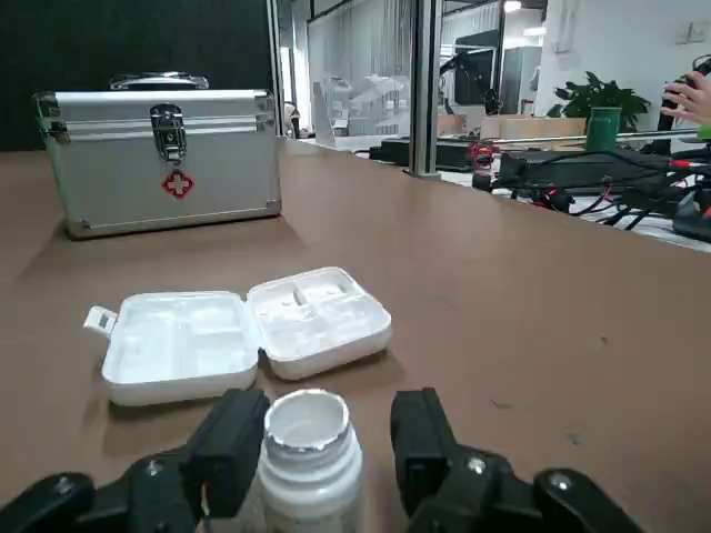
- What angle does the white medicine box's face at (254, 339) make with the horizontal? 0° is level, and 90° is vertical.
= 2°
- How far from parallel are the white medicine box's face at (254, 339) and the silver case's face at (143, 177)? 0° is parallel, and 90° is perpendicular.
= 88°
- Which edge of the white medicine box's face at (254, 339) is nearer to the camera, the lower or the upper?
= the lower edge
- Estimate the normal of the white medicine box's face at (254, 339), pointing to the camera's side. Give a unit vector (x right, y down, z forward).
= (-0.05, -0.94, -0.35)
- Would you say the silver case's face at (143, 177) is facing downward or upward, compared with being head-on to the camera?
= downward
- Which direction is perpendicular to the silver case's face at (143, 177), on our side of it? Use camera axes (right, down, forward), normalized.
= (0.38, 0.34, -0.86)
